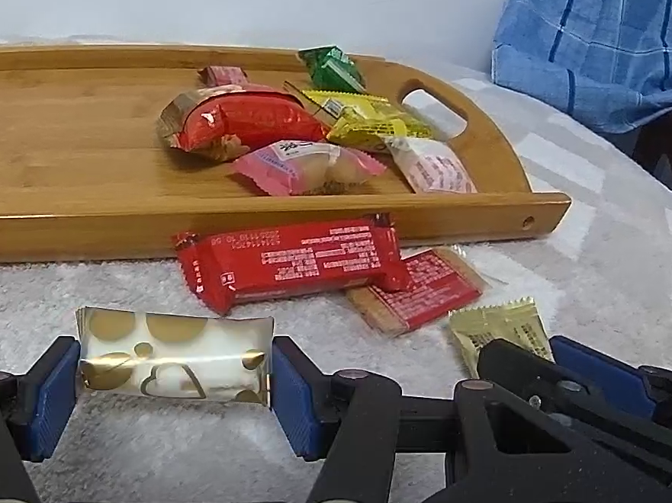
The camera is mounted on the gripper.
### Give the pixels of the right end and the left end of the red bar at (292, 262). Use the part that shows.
(405, 244) and (178, 277)

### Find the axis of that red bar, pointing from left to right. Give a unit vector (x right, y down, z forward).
x=0.92, y=-0.13, z=0.37

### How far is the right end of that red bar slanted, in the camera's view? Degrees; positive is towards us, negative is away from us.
-18

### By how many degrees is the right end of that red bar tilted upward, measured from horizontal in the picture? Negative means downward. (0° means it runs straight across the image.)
8

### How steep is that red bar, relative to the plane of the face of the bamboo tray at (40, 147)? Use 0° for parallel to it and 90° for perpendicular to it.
7°

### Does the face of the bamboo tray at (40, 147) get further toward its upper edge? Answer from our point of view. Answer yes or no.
yes

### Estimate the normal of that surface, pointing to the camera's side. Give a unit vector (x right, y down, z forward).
x=0.22, y=-0.82, z=-0.53

